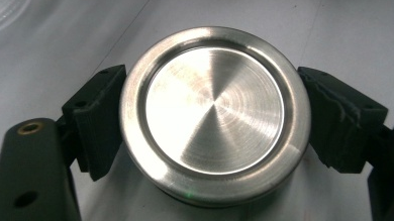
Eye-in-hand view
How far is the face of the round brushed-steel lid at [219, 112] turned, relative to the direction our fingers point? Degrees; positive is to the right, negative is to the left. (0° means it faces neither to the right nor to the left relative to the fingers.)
0

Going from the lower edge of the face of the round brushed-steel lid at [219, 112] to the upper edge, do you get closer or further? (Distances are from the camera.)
Further.

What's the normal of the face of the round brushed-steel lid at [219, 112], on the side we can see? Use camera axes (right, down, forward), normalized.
(0.00, -0.32, -0.95)

